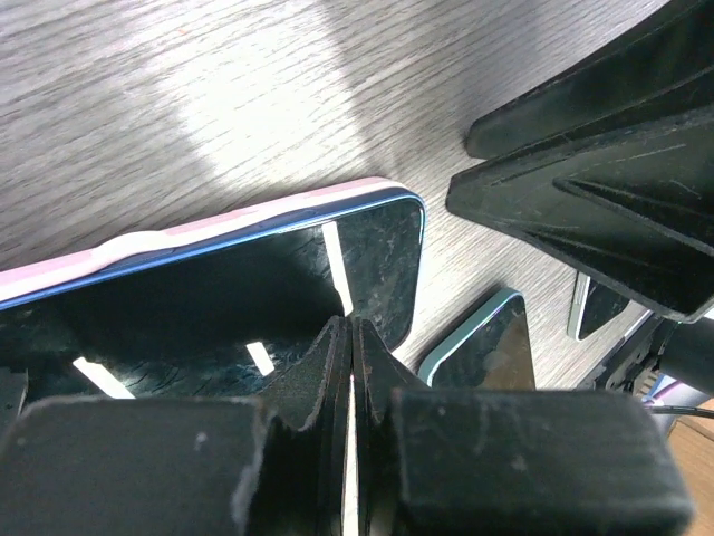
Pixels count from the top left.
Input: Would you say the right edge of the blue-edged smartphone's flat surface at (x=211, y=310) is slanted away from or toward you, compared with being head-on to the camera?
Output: away from me
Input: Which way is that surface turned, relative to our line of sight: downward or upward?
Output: downward
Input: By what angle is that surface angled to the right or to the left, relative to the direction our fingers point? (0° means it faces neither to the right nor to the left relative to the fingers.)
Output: 34 deg to the right
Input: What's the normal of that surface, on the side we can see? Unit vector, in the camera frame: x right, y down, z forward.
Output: x=0.55, y=0.45, z=-0.71
